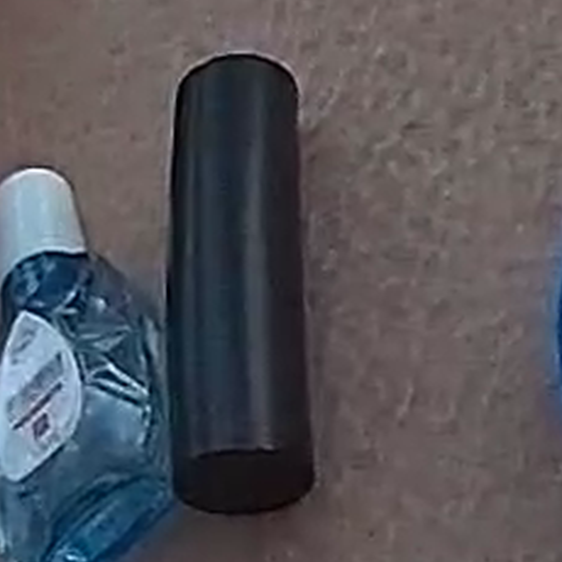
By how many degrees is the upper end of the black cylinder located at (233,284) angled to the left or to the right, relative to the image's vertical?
Left by 1 degree
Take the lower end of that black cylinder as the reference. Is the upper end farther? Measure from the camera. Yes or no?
Yes
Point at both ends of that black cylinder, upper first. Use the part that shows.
(239,52) and (243,517)
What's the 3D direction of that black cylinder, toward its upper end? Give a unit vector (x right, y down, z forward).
[-0.03, -0.86, 0.50]
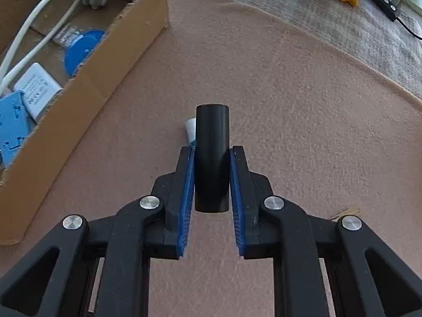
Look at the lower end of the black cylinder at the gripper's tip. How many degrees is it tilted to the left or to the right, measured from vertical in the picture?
Left by 1 degree
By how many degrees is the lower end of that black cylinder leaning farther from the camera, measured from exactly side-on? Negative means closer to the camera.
3
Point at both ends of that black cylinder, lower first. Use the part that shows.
(210,212) and (213,104)
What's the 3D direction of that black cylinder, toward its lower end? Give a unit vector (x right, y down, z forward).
[-0.03, 1.00, 0.05]
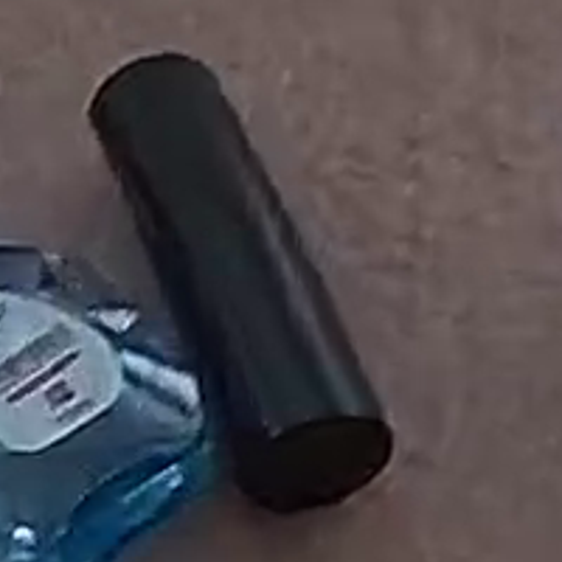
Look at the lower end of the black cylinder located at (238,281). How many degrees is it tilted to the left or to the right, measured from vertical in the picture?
Right by 24 degrees
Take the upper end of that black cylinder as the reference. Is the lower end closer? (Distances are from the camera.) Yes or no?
Yes
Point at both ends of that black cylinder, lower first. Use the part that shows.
(330,508) and (134,59)
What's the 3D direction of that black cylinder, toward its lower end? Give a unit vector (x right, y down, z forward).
[0.33, 0.76, -0.56]
